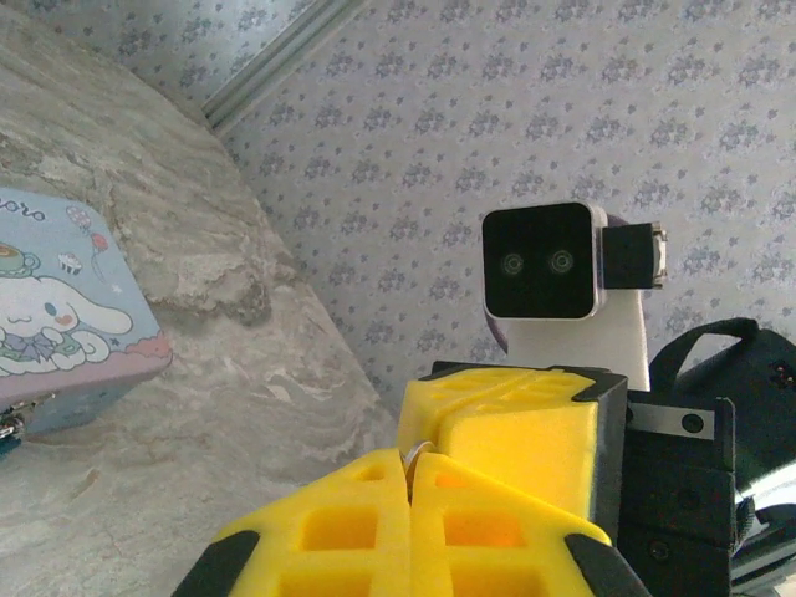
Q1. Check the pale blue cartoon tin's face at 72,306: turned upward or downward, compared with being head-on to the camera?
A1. up

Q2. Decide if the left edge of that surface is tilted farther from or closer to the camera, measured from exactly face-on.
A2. closer

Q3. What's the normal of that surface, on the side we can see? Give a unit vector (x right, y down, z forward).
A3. (0.80, -0.55, -0.24)

